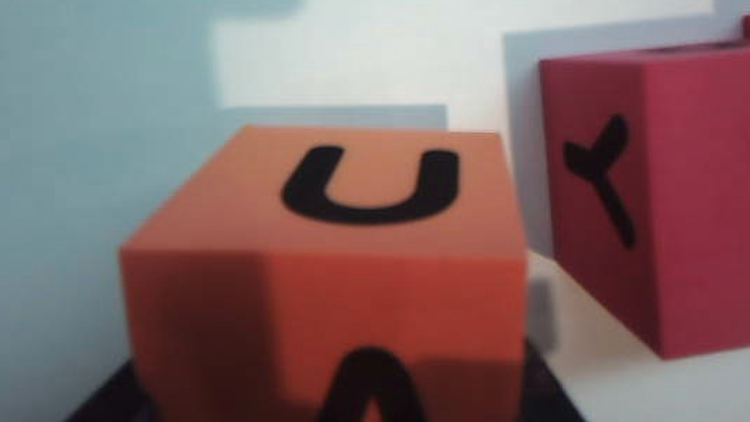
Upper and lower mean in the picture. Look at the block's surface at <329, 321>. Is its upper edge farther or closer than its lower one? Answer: Closer
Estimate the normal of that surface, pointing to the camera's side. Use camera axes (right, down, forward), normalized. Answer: x=-0.05, y=0.34, z=-0.94
